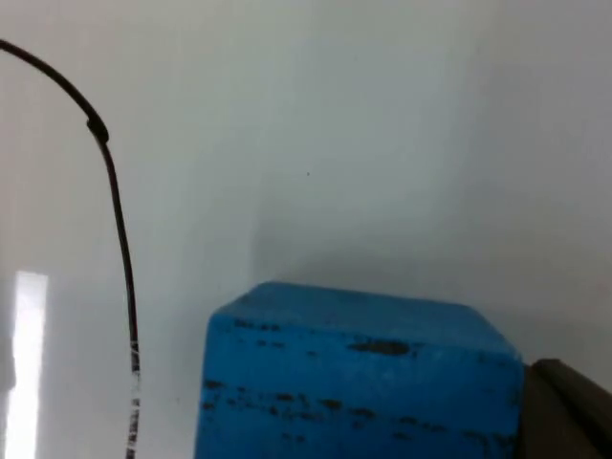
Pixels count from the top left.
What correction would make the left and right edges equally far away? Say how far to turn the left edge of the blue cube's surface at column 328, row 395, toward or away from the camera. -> turn it toward the camera by 7°
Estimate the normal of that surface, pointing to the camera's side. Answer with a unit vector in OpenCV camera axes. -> [-0.16, -0.10, -0.98]
